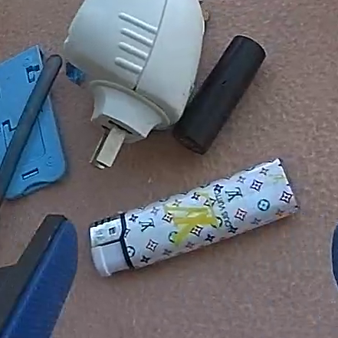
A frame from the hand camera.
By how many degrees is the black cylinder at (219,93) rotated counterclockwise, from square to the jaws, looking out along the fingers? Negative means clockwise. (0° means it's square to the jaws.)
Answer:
-35
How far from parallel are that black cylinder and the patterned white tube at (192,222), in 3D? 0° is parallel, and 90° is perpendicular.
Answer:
43°
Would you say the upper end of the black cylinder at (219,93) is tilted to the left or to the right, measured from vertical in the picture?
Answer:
to the right
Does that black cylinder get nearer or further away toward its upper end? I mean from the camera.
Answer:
further away
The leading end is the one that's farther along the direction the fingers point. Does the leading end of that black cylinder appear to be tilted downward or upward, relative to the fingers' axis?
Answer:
upward
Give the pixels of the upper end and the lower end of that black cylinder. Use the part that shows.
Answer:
(252,38) and (186,148)
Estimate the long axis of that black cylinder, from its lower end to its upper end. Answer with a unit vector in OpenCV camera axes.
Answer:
x=0.51, y=-0.84, z=0.16
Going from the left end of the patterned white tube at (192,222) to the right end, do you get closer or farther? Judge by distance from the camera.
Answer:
closer
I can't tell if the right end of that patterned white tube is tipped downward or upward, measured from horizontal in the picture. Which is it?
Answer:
upward
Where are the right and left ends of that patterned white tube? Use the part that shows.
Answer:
(292,185) and (91,255)
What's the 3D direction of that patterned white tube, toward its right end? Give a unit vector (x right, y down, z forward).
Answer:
x=0.93, y=-0.34, z=-0.16
